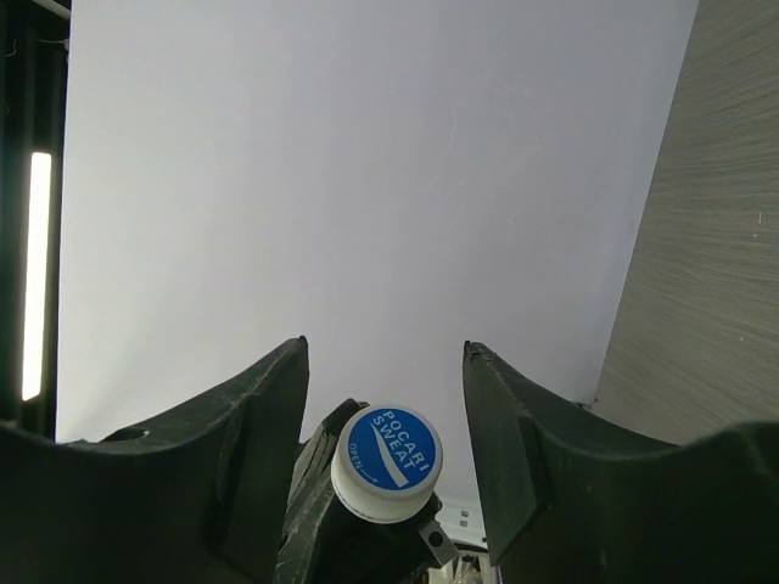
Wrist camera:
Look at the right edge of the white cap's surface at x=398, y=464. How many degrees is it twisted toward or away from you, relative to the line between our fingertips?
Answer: Away by 8°.
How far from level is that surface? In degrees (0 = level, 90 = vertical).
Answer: 88°.
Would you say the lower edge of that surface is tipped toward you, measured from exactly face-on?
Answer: Yep.
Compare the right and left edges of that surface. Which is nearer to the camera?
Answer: Left.
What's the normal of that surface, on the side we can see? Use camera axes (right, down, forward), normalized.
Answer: x=0.15, y=-0.69, z=-0.70
